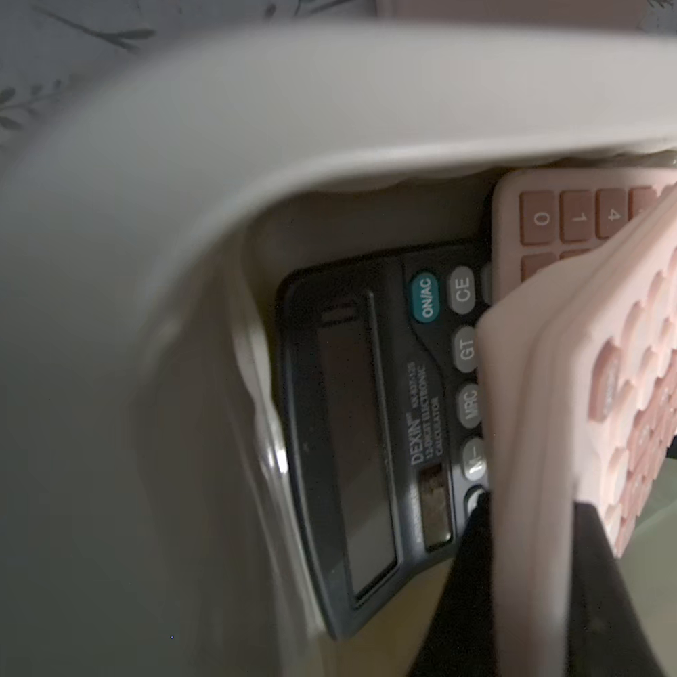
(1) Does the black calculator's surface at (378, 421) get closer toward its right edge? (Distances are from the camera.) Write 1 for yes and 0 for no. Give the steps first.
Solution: Normal (right, down, forward): (0.24, 0.25, -0.94)
Result: 0
